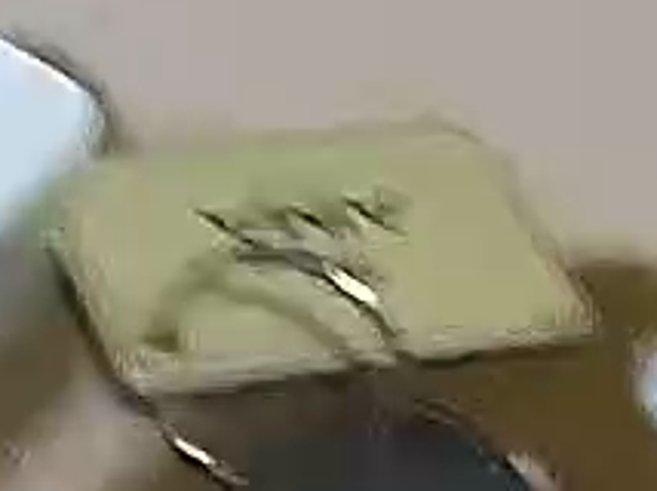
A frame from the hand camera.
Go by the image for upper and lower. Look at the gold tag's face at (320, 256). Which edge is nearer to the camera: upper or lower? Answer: lower
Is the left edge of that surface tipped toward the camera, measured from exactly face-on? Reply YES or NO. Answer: YES
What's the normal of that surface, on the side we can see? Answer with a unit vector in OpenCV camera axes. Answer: [0.25, -0.69, -0.68]
